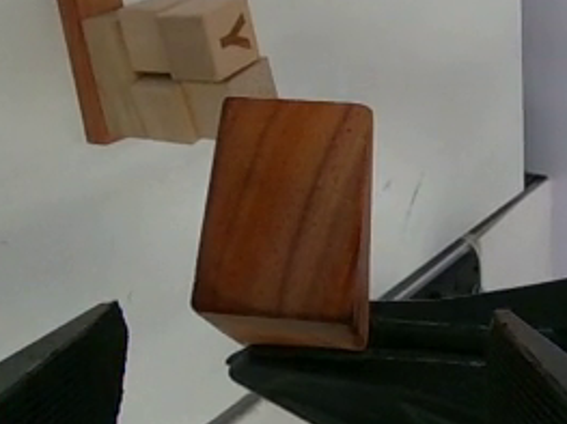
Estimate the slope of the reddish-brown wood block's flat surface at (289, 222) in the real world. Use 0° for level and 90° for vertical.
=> 64°
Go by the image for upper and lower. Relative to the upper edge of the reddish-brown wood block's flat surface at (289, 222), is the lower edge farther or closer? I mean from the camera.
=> closer
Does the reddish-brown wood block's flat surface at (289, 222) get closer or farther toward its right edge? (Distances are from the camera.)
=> closer
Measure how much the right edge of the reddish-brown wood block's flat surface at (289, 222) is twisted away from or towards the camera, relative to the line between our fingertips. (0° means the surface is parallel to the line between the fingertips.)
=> 5° towards
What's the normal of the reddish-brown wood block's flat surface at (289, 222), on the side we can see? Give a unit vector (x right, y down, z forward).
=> (-0.15, -0.21, -0.97)
